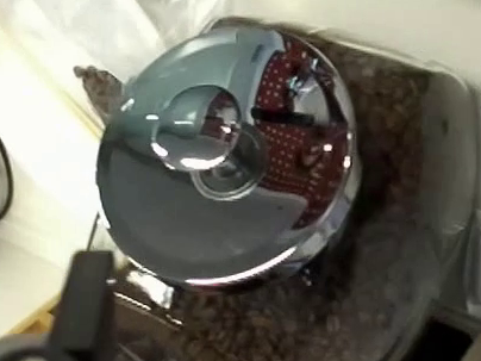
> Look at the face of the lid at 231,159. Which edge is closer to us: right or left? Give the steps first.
Normal (right, down, forward): x=-0.27, y=-0.21, z=-0.94
Result: Right.
